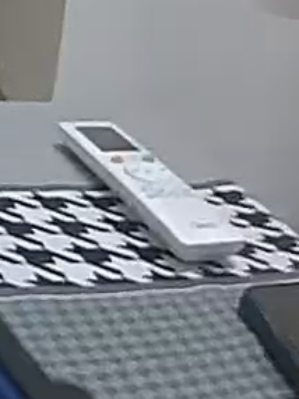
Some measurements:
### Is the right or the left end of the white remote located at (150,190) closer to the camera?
the right end

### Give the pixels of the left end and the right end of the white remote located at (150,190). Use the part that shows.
(67,117) and (230,264)

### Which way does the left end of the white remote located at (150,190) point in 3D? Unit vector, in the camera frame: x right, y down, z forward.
x=-0.51, y=-0.43, z=0.74

